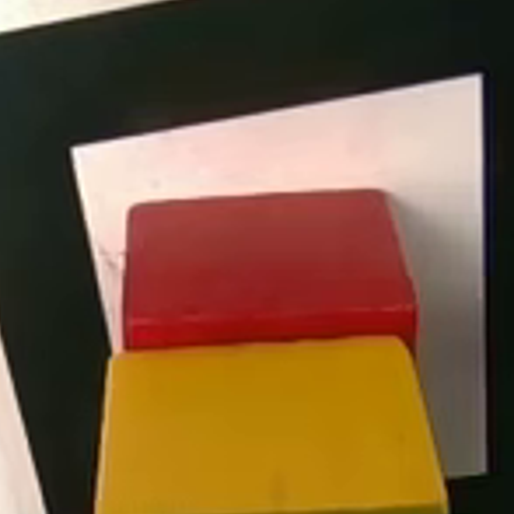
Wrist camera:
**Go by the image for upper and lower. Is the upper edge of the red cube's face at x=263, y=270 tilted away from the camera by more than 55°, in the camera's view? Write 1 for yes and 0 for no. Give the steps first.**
Normal (right, down, forward): x=-0.01, y=-0.90, z=-0.44
Result: 1

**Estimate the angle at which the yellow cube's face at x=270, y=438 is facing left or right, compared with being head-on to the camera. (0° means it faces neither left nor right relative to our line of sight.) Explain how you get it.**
Normal (right, down, forward): x=-0.02, y=-0.93, z=-0.36
Result: 1° left

